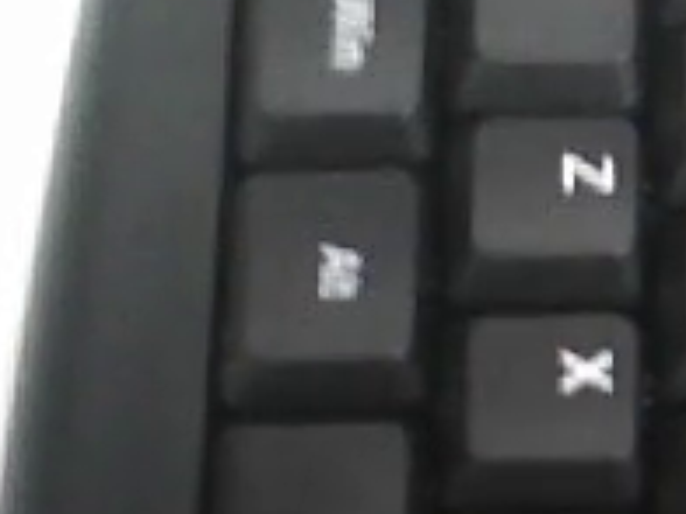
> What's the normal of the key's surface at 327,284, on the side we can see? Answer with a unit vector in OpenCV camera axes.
[-0.28, -0.48, -0.83]
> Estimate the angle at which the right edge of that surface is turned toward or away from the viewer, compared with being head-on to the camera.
19 degrees toward.
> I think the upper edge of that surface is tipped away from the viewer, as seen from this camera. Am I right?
Yes.
